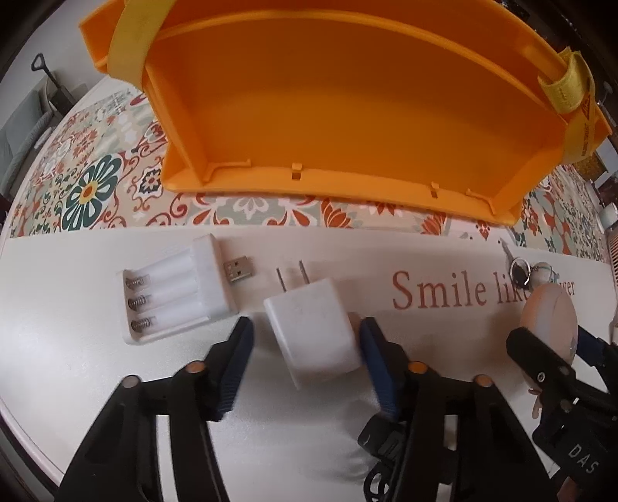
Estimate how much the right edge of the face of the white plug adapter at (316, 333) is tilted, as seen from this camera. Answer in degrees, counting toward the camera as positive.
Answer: -5
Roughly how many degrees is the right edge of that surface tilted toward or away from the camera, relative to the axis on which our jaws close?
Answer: away from the camera by 2 deg
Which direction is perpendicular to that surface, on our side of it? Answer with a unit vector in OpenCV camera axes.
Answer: x=0.05, y=-0.33, z=-0.94
